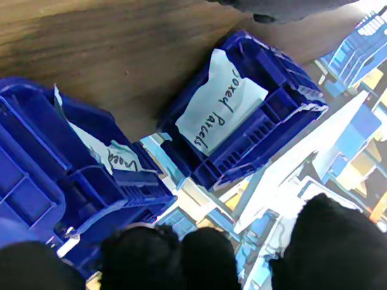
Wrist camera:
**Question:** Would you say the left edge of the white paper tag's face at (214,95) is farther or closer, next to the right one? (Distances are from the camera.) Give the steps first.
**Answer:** Normal (right, down, forward): (-0.33, 0.15, -0.93)
Result: farther

